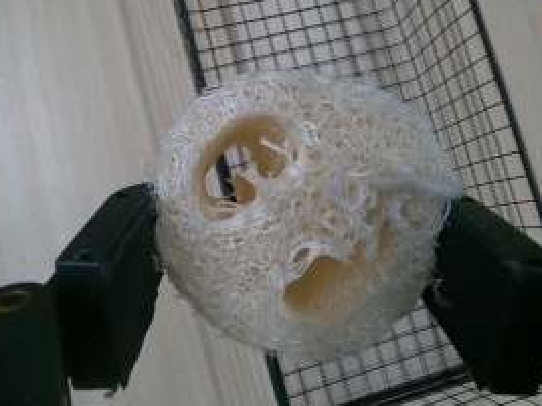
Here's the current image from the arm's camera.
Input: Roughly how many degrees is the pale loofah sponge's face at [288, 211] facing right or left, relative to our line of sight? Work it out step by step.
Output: Normal (right, down, forward): [-0.04, 0.14, -0.99]
Result: 0 degrees
